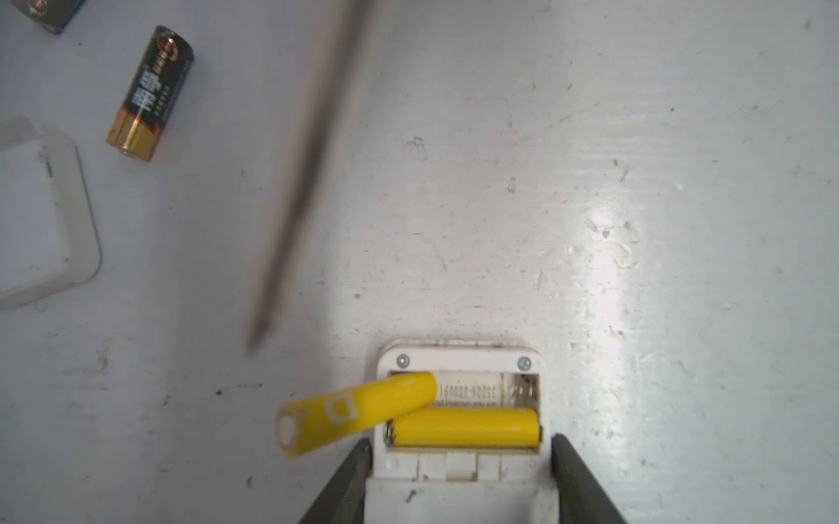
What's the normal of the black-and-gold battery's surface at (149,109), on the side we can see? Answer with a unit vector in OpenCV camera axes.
[0.54, 0.08, -0.84]

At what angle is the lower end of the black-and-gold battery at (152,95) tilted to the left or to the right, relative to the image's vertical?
Left by 22°

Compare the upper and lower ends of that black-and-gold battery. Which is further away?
Upper

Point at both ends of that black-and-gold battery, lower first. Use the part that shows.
(128,154) and (177,34)

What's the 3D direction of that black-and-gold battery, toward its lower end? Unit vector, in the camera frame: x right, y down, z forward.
[-0.33, 0.94, -0.10]

